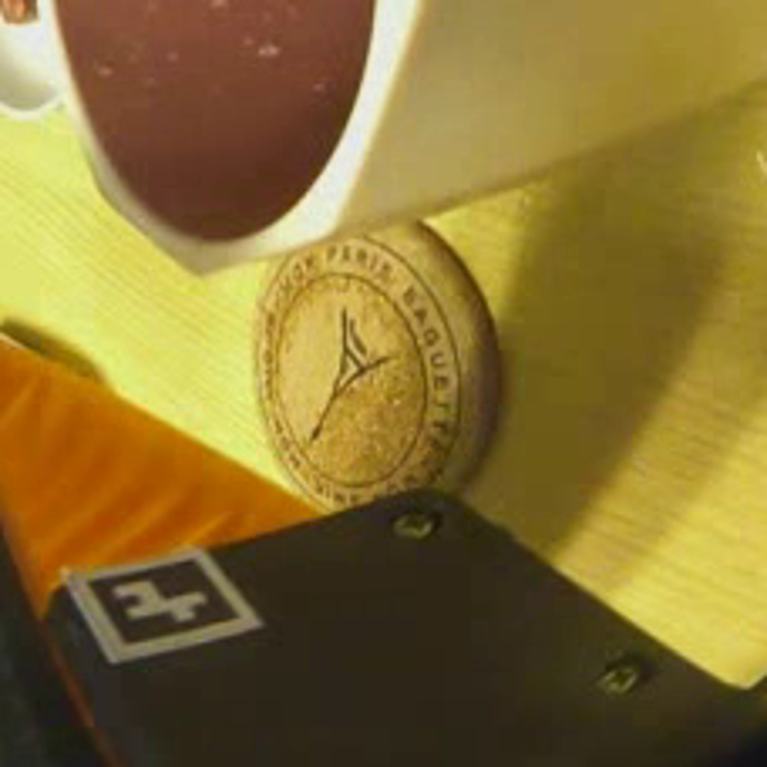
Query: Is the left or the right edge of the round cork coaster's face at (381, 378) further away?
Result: left
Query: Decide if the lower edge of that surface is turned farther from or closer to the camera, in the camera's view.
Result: farther
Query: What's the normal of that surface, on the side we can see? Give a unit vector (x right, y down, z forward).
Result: (-0.76, 0.29, -0.59)
